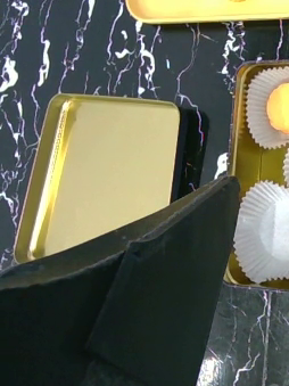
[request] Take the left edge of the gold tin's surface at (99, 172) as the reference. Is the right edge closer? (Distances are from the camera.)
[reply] Yes
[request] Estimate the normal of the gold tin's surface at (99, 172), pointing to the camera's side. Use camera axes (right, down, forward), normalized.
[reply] (-0.69, -0.04, -0.72)
